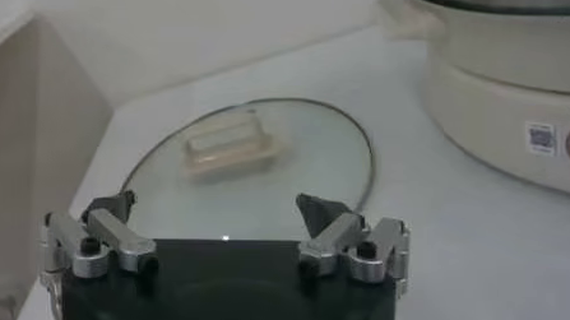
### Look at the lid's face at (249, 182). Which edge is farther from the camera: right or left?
Left

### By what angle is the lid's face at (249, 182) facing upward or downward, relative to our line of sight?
48° up

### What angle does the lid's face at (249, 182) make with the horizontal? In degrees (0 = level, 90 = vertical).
1°

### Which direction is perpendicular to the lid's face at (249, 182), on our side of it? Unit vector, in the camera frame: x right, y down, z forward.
(-0.23, -0.74, -0.63)

